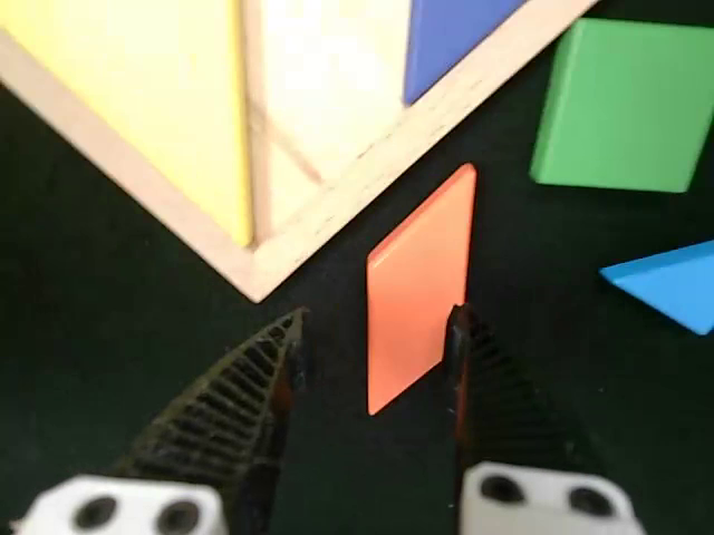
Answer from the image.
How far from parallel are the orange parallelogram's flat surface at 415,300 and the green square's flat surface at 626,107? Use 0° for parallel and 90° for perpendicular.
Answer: 4 degrees
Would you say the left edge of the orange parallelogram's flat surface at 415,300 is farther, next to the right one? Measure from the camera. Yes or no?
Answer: no
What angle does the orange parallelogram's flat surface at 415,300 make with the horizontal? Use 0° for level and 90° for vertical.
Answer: 3 degrees
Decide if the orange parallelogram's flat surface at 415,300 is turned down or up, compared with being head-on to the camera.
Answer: down
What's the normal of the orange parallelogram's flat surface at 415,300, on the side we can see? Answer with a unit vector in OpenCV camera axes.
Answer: [0.07, 0.45, -0.89]
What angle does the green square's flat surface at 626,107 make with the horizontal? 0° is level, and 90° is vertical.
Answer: 1 degree
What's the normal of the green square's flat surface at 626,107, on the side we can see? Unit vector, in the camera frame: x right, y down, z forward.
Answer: [0.02, 0.40, -0.92]
